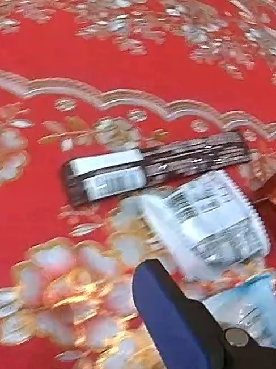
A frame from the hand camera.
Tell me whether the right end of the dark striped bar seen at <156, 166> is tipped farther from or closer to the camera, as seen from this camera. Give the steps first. Ends: right <249, 143>; left <62, 186>
Axis, left to right (right, down, forward): [0.83, -0.20, 0.52]
Result: farther
